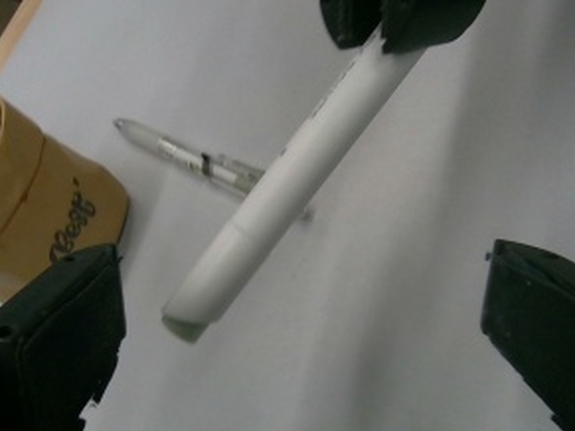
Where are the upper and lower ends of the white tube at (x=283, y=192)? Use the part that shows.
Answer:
(x=403, y=37) and (x=173, y=332)
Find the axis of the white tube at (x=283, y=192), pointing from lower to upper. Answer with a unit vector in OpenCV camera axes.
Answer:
(0.61, -0.79, 0.08)
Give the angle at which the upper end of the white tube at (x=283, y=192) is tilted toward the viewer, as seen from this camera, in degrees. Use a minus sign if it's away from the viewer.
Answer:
-8
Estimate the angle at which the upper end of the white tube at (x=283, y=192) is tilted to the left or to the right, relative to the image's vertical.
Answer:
38° to the right
